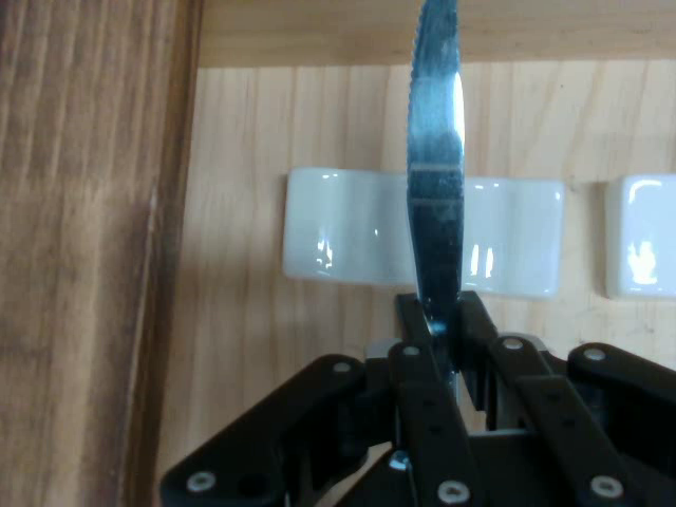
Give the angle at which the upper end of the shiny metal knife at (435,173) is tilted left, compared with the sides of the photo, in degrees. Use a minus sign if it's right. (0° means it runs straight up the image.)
0
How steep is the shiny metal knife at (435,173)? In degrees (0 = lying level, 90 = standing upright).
28°.
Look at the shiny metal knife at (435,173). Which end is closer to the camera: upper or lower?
Upper.
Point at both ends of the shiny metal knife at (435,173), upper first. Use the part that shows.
(435,0) and (436,335)
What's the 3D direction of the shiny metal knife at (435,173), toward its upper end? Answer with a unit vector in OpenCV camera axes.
x=-0.06, y=-0.94, z=-0.33
